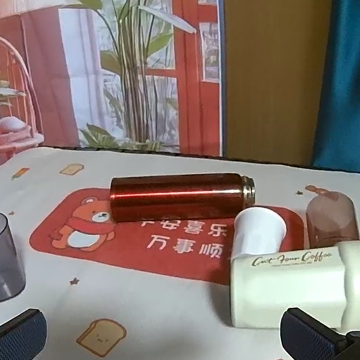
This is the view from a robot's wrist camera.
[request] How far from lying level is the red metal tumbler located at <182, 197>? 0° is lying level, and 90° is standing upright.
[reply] 2°
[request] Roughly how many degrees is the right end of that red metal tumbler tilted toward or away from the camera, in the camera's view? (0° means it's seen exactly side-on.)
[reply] 0°
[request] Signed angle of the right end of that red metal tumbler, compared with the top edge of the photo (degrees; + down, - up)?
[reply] -4
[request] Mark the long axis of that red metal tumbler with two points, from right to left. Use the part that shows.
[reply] <254, 192> and <110, 202>
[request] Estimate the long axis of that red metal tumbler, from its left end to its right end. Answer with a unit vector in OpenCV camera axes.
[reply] [1.00, -0.07, -0.01]
